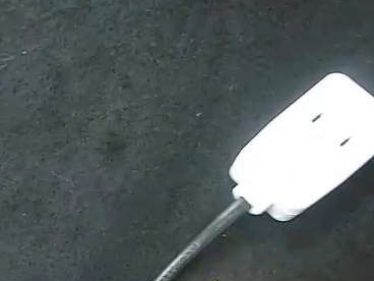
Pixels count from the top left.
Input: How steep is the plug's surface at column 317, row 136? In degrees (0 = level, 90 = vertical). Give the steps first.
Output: Normal (right, down, forward): (0.17, -0.40, -0.90)
Up: (0.19, -0.43, -0.88)
Result: 2°
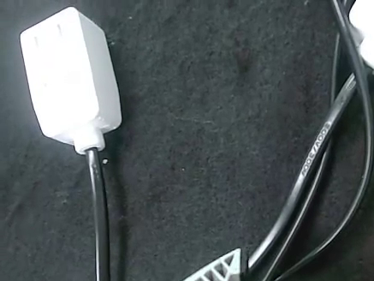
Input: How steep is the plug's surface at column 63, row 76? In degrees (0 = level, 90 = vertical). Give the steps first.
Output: Normal (right, down, forward): (-0.36, -0.20, -0.91)
Up: (-0.46, -0.24, -0.86)
Result: 7°
